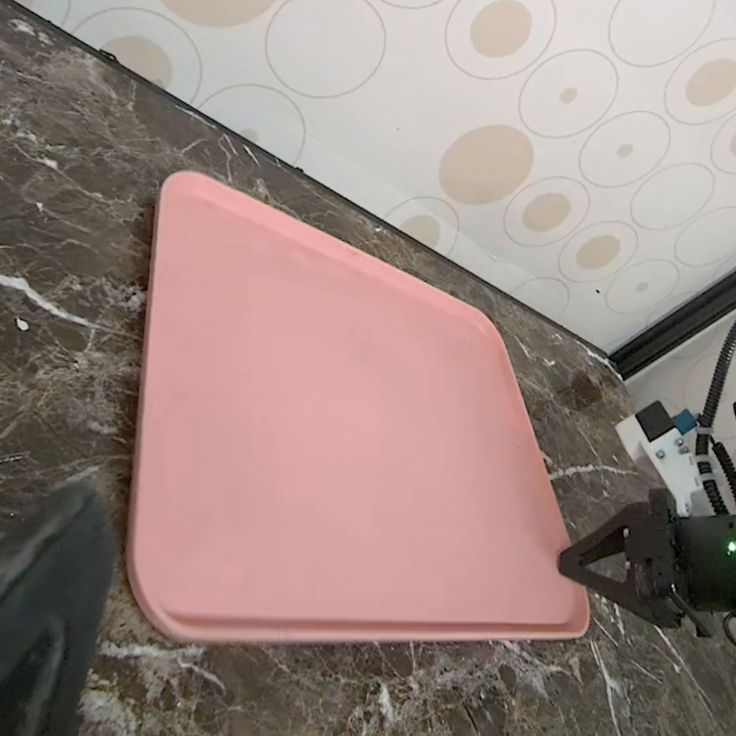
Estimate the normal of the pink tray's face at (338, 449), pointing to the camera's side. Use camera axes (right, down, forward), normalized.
(0.67, -0.47, -0.57)

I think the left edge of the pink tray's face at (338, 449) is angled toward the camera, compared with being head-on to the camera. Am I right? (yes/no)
Yes

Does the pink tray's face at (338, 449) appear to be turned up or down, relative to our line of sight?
Up

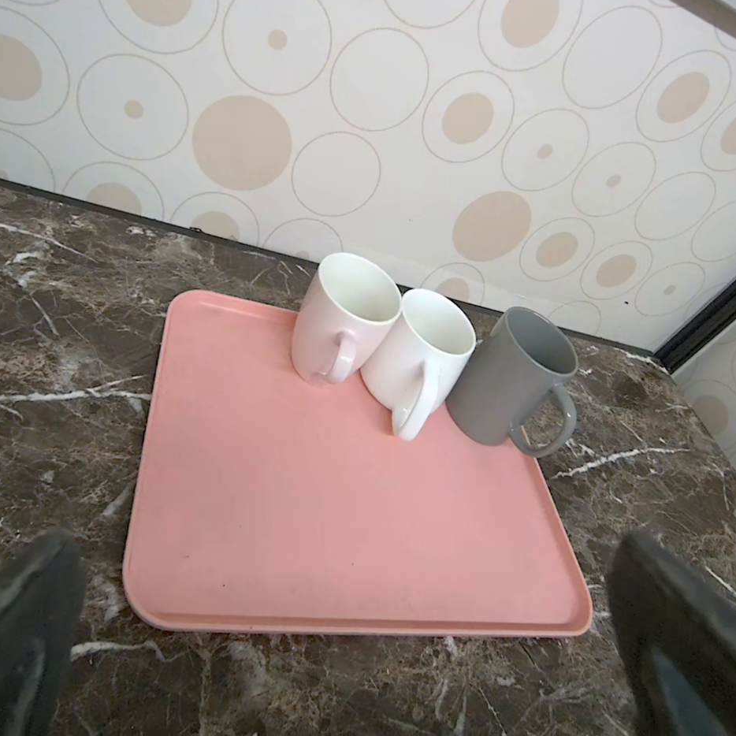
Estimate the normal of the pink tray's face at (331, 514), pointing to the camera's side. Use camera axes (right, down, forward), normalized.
(0.43, -0.60, -0.67)

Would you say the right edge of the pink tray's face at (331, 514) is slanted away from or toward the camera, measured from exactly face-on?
Away

